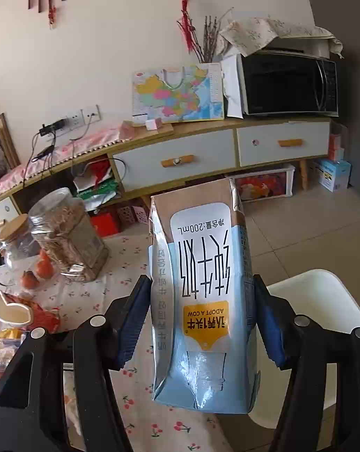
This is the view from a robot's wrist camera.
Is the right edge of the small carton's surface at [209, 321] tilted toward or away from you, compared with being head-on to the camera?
toward

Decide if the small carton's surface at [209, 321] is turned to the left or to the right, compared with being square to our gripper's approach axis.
left

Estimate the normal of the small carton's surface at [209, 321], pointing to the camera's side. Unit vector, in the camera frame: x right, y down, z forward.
(-0.47, -0.39, -0.79)

